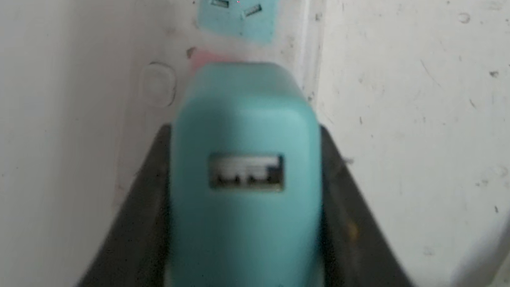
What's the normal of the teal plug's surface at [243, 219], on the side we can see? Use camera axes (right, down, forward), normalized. (0.03, 0.39, -0.92)
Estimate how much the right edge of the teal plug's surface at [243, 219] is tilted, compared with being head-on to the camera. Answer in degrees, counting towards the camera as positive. 0
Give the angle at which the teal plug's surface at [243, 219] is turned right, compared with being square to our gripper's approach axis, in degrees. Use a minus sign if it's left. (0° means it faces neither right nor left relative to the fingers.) -1
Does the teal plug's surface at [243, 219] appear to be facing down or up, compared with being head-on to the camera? Down.
